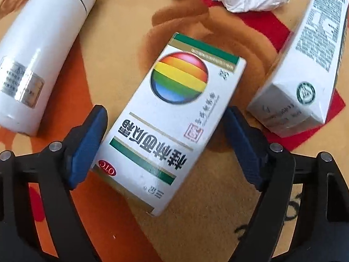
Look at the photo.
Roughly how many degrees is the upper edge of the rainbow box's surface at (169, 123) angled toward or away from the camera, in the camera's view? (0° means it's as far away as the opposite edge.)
12 deg away from the camera
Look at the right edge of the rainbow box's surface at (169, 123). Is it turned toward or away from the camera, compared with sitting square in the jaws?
toward the camera
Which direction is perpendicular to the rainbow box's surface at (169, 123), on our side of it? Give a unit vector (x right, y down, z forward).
[-0.10, -0.16, -0.98]
